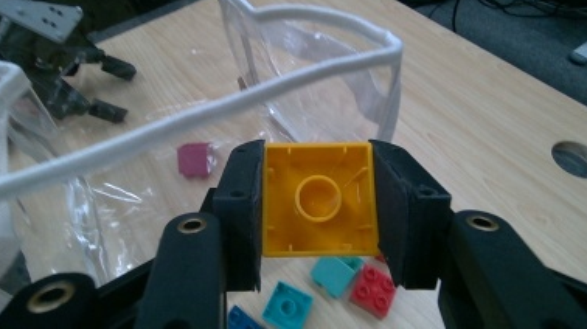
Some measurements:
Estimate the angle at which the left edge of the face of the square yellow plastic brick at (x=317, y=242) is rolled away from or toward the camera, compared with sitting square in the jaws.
away from the camera by 1 degree
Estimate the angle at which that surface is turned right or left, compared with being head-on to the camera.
right by 4 degrees
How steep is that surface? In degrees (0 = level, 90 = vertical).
28 degrees
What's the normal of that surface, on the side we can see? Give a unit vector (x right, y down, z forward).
x=0.00, y=-0.07, z=-1.00
